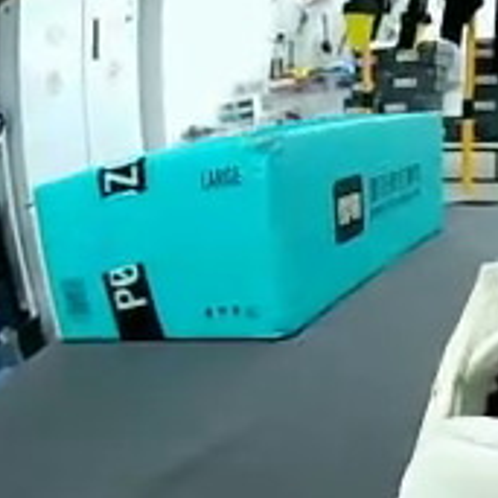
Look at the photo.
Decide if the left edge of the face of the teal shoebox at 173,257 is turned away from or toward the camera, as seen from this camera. away from the camera
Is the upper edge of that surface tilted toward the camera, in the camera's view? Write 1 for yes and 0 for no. 1
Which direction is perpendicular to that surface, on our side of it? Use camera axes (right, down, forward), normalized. (-0.54, 0.26, -0.80)
